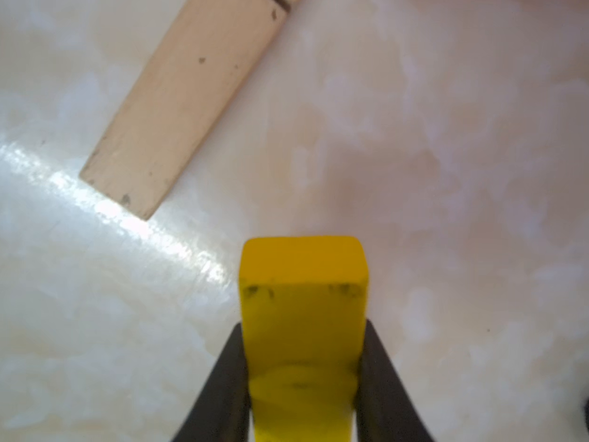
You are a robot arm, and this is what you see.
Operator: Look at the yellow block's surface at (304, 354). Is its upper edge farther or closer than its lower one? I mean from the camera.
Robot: Closer
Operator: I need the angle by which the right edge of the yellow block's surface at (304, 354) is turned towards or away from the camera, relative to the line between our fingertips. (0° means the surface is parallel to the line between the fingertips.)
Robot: 0°
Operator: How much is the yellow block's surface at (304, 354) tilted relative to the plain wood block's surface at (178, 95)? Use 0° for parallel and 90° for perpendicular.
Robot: 7°
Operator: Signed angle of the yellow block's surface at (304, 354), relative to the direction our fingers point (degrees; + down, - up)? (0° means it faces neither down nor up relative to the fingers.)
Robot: -9
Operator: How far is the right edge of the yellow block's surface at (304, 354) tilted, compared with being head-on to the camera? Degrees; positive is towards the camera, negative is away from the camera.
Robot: -1
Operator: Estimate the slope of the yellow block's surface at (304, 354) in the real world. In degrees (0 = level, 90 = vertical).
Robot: 6°
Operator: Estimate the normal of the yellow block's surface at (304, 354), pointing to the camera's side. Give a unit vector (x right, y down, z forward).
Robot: (-0.01, 0.47, -0.88)
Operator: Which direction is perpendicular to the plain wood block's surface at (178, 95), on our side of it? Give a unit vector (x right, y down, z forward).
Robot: (0.09, 0.40, -0.91)
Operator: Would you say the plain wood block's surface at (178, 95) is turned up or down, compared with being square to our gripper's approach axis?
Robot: Up
